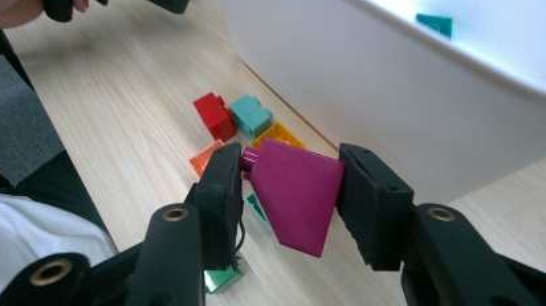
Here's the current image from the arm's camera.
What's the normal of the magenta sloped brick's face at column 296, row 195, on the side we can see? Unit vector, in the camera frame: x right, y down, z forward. (0.00, -0.13, -0.99)
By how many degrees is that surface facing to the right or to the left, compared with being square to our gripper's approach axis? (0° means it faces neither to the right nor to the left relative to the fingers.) Left by 2 degrees.
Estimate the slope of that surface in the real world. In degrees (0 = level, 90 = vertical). 18 degrees.
